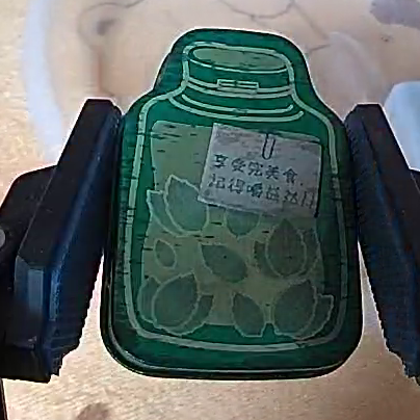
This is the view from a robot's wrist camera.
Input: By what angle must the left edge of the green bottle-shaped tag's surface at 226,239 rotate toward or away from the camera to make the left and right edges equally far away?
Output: turn it 6° away from the camera
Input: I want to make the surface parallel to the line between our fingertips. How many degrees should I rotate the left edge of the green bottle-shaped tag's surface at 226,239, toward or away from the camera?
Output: turn it 6° away from the camera
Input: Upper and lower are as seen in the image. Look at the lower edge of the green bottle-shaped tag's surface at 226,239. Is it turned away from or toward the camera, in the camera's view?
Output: toward the camera
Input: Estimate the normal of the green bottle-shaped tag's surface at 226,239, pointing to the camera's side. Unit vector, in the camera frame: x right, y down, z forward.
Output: (0.08, -0.32, -0.94)
